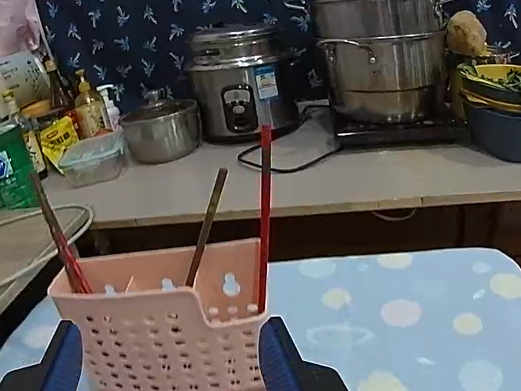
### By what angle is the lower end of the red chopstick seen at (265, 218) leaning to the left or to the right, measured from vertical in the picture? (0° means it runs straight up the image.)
2° to the left

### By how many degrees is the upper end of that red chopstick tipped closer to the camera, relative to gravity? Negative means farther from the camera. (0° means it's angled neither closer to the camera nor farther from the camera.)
-15

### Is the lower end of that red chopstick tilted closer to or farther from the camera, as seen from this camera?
farther from the camera

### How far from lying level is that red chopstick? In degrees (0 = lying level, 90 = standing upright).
72°

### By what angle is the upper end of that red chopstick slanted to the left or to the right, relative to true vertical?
11° to the right

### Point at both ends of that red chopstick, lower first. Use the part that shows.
(260, 313) and (266, 124)

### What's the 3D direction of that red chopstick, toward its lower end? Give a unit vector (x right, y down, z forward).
[-0.02, 0.99, 0.16]

